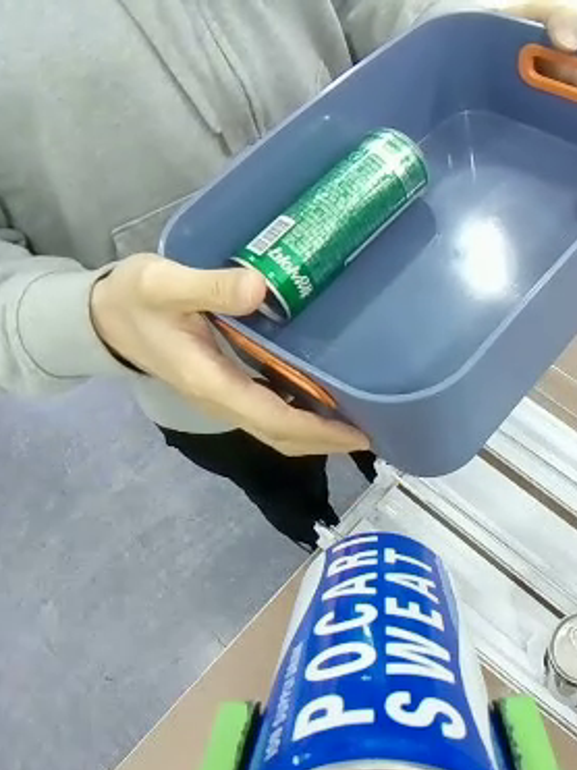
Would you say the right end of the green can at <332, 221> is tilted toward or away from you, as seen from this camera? away from me
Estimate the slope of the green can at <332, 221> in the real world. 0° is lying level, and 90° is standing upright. 2 deg
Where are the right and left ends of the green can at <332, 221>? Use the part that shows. <415, 143> and <253, 302>
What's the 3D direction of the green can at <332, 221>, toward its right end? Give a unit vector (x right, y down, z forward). [0.66, -0.73, 0.19]
